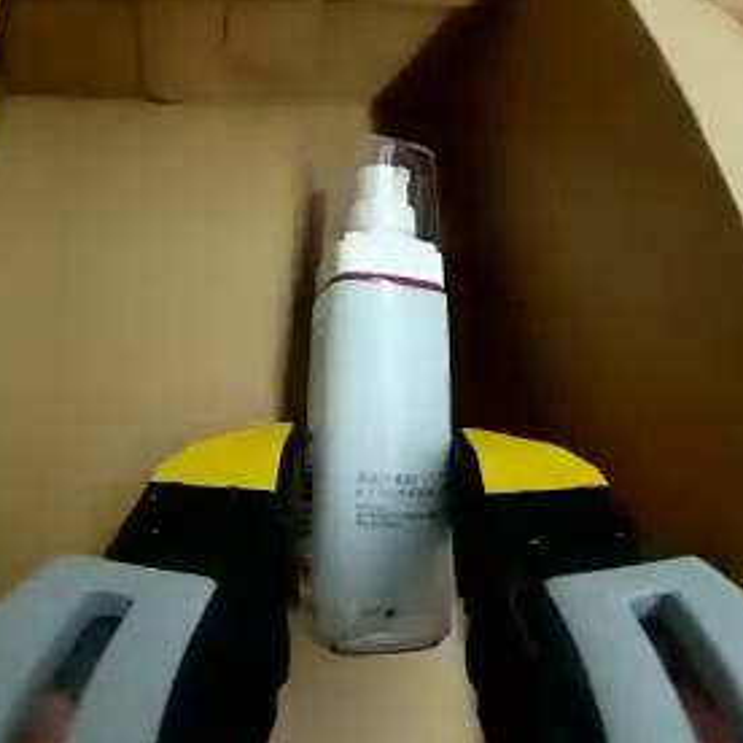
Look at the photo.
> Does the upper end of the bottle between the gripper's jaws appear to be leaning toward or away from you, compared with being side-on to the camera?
away
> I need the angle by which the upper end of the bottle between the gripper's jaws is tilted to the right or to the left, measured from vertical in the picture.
right by 2°
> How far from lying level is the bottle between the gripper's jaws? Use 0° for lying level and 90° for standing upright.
1°
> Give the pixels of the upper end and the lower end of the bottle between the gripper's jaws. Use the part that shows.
389,138 and 368,653
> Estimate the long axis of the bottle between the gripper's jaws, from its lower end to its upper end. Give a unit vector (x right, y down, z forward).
(0.04, -0.96, 0.27)
